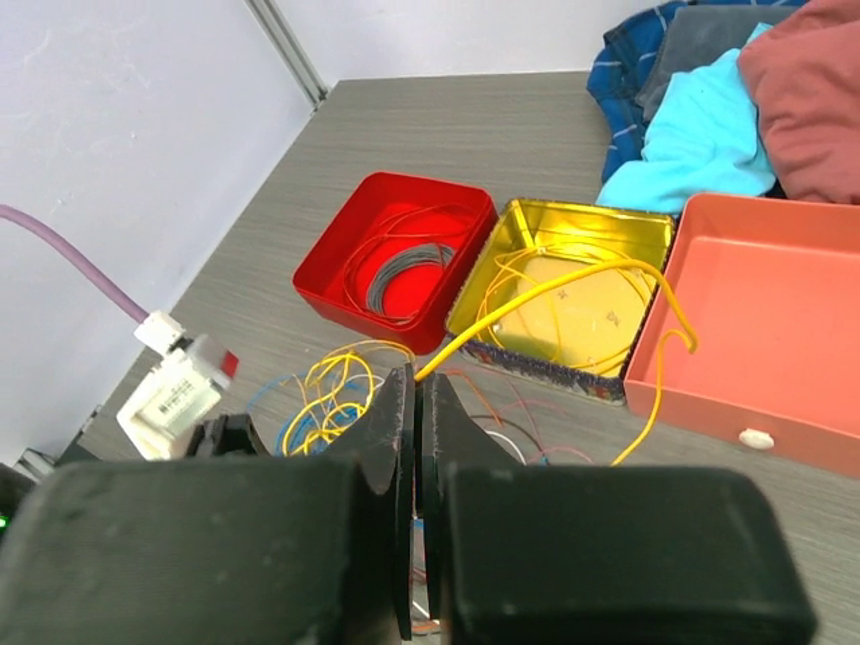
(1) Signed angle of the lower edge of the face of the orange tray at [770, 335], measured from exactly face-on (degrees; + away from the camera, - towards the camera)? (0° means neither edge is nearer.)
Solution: -29
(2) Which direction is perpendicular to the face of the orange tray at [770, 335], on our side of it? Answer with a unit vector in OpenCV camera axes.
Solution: x=-0.36, y=-0.51, z=-0.78
